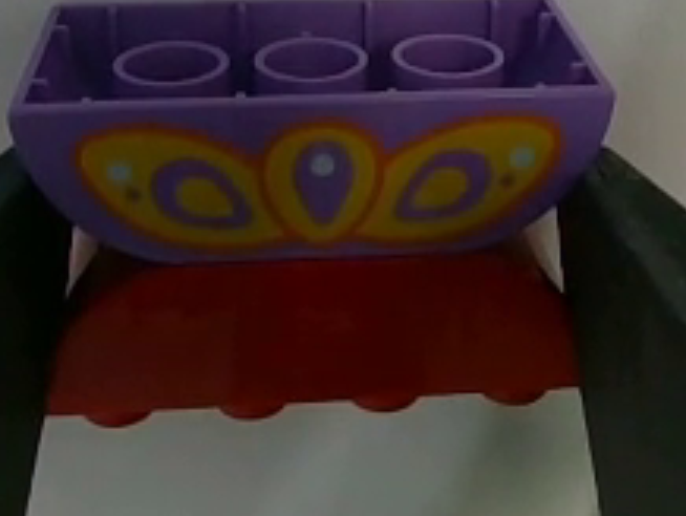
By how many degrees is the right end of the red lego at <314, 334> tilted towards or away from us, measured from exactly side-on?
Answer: Away by 2°.
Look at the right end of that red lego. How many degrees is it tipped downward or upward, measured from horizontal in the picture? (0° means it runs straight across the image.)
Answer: Up by 2°.
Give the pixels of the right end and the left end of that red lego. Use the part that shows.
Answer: <574, 325> and <50, 344>
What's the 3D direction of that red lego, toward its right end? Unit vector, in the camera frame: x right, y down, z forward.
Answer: (1.00, -0.03, 0.05)
